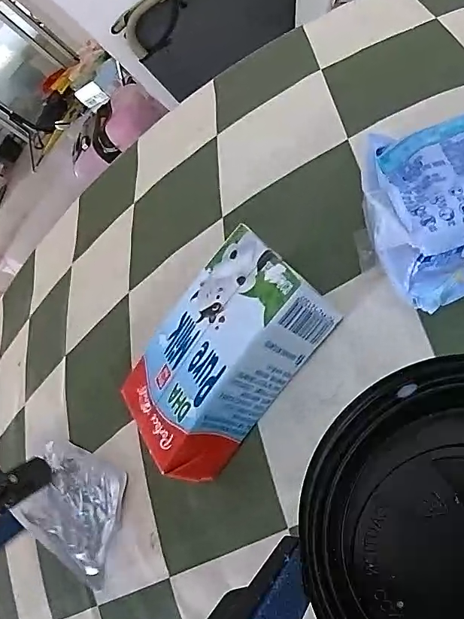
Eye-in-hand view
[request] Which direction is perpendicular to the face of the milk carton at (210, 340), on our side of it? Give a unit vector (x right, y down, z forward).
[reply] (-0.63, -0.32, -0.71)
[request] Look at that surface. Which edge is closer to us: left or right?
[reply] right
